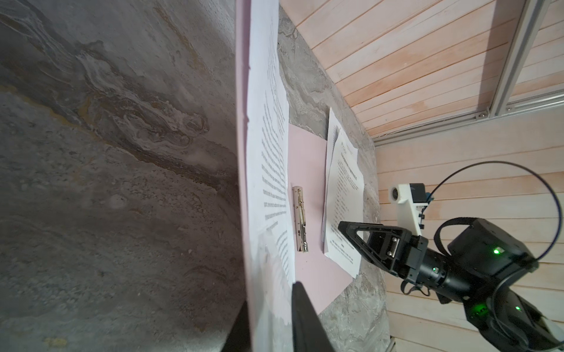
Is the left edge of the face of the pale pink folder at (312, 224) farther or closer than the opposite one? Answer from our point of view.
Closer
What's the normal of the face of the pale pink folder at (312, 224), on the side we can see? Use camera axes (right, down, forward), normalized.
(0.79, -0.15, -0.59)
